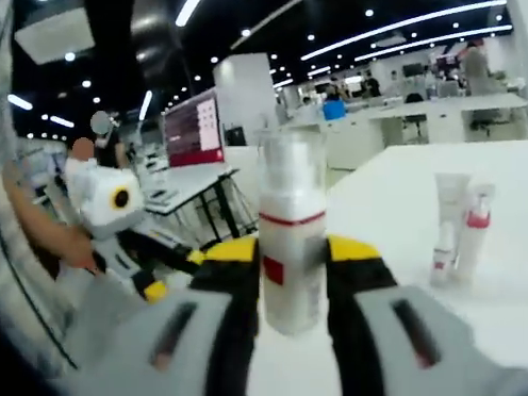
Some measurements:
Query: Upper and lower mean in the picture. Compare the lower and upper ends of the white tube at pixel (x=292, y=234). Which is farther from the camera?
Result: the lower end
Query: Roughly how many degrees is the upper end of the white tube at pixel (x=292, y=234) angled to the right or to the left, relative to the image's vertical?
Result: 1° to the left
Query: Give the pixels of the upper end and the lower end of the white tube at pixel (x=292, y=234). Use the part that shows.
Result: (x=290, y=132) and (x=295, y=334)
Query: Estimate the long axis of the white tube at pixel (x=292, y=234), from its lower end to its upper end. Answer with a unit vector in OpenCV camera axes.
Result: [-0.03, -0.98, -0.21]
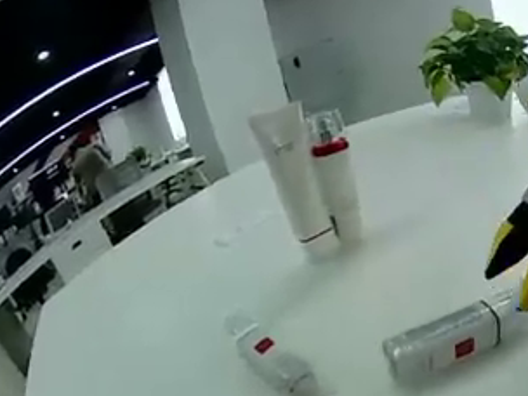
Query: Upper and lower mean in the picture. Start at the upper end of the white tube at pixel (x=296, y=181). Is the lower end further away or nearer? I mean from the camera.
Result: further away
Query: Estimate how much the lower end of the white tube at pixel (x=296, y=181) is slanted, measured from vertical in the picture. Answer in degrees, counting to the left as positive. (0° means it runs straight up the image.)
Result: -18
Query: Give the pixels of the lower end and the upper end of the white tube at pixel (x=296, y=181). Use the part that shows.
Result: (x=320, y=254) and (x=273, y=108)
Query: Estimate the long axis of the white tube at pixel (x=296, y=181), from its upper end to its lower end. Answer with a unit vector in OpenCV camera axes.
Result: [0.35, 0.91, 0.21]
